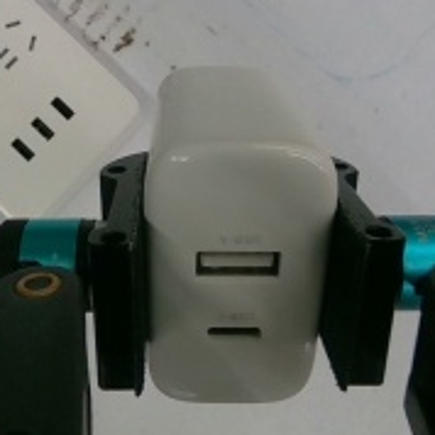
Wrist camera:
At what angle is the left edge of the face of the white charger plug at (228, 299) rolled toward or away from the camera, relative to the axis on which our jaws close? Away from the camera by 1°
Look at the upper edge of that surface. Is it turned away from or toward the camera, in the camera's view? Toward the camera
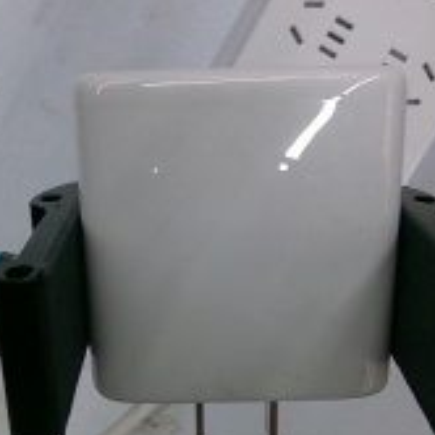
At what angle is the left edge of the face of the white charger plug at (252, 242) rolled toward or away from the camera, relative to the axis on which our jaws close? Away from the camera by 1°
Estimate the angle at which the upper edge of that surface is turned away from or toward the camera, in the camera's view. Toward the camera by 13°
